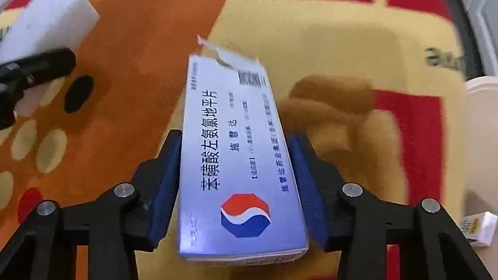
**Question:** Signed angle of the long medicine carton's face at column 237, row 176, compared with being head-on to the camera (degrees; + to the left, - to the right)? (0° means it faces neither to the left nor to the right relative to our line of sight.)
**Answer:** -9

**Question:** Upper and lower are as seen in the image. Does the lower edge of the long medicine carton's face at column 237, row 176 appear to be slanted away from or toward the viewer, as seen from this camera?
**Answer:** toward

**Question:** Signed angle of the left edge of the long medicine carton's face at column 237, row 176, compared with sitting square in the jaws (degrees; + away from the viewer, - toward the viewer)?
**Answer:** -6

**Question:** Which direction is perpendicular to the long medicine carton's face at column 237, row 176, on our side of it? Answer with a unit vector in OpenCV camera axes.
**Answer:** x=0.15, y=-0.66, z=-0.73

